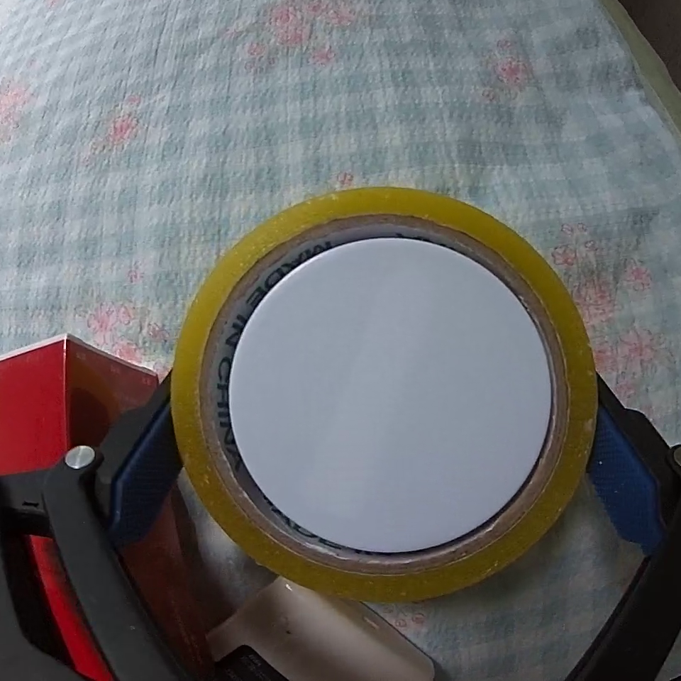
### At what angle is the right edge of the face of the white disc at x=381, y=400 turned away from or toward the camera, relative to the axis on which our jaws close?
away by 1°

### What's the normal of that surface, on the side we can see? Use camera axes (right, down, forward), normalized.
(-0.06, -0.10, -0.99)

